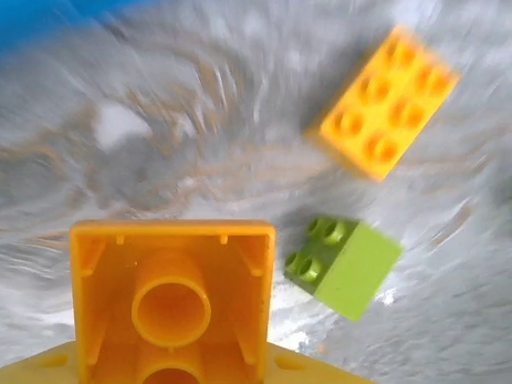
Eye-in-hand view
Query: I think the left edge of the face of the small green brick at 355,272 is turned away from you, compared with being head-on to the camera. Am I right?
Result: nope
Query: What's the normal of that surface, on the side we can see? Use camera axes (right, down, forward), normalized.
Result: (0.26, 0.01, -0.96)
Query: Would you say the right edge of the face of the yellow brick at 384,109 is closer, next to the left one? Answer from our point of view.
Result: nope
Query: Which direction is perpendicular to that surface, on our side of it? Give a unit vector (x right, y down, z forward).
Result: (0.24, 0.04, -0.97)
